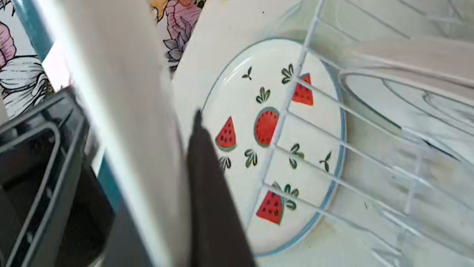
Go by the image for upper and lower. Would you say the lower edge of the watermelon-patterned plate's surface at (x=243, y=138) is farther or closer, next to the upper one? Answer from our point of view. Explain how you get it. Normal (right, down, forward): x=-0.69, y=-0.30, z=-0.66
Result: Closer
